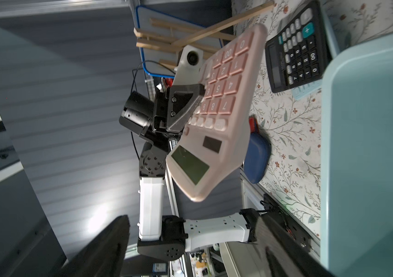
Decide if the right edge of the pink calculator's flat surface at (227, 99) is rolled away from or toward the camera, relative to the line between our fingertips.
Toward the camera
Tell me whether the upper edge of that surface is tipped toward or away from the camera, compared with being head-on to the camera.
Away from the camera
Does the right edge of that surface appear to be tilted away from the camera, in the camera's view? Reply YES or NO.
NO
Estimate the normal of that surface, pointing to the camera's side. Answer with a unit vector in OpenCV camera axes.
x=-0.86, y=-0.26, z=-0.44
